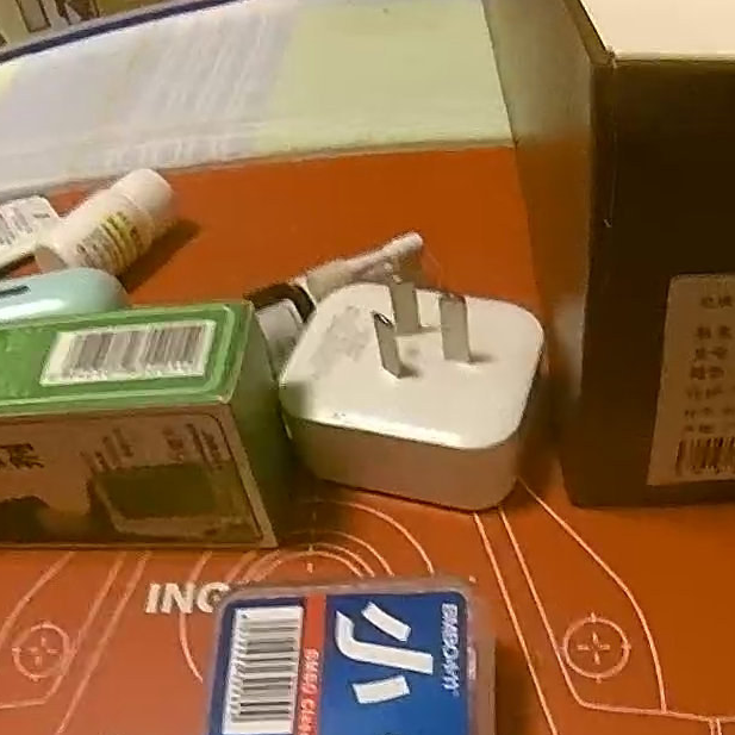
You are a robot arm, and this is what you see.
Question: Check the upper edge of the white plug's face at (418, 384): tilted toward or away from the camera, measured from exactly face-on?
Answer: Away from the camera.

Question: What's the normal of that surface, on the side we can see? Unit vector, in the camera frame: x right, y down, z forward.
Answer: (-0.11, -0.66, -0.75)

